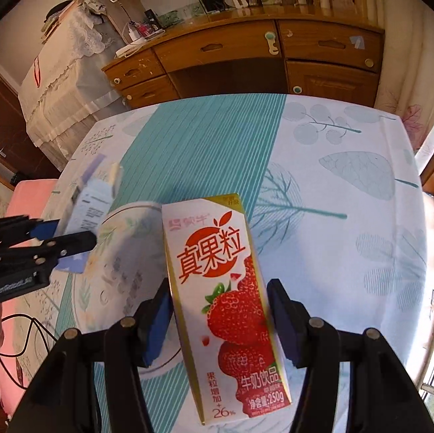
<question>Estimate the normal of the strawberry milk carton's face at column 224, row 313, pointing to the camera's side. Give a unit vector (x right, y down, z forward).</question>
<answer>x=-0.03, y=-0.48, z=-0.88</answer>
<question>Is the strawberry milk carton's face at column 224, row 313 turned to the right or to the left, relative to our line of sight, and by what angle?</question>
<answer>0 degrees</answer>
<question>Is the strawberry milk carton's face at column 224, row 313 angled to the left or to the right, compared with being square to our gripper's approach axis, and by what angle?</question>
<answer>left by 1 degree</answer>
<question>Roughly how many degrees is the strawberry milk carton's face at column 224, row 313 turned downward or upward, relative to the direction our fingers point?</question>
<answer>up by 40 degrees</answer>
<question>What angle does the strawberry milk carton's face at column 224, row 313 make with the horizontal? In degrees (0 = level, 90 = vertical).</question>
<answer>17 degrees</answer>
